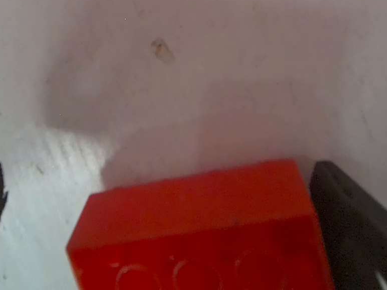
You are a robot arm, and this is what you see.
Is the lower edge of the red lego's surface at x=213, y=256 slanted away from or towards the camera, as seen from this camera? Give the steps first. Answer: Normal (right, down, forward): x=-0.01, y=0.43, z=-0.90
Result: away from the camera
